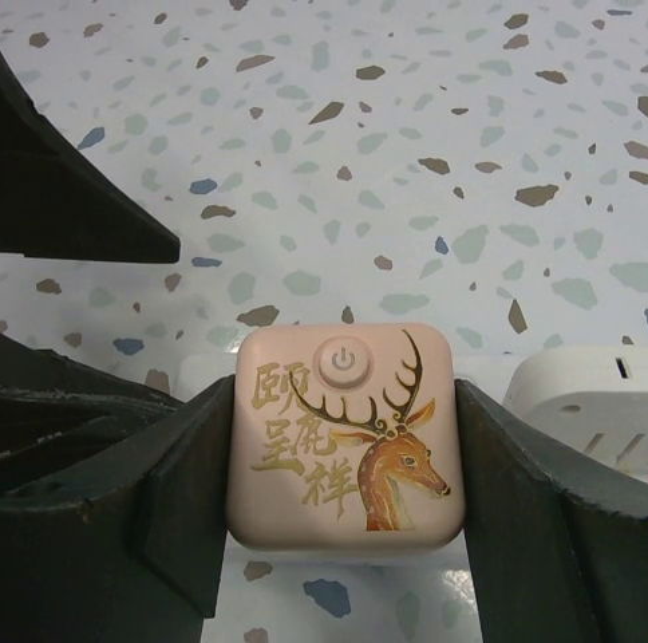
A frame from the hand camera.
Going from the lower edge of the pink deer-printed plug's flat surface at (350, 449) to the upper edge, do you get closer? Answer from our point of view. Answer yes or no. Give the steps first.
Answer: Normal (right, down, forward): x=-0.06, y=-0.46, z=-0.88
Result: no
